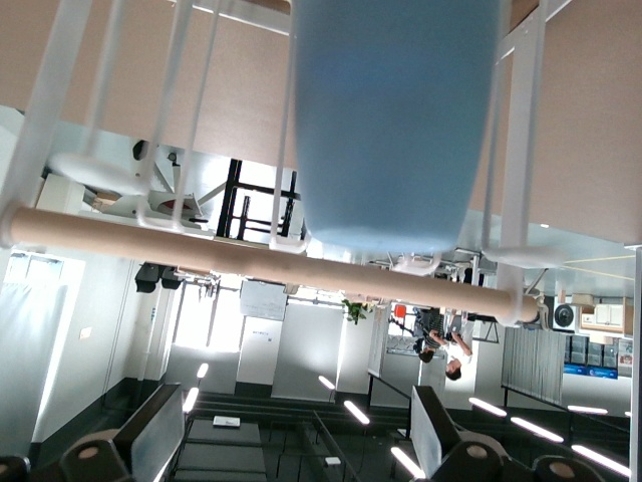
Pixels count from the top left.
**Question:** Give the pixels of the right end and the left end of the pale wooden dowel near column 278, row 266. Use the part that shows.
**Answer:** column 512, row 306 and column 12, row 221

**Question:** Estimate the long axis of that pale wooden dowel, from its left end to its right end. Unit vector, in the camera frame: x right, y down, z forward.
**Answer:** [0.96, 0.18, 0.22]

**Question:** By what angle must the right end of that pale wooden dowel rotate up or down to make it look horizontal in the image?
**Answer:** Turn it up by 10 degrees.

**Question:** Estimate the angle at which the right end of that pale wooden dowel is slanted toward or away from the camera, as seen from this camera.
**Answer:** Away from the camera by 10 degrees.

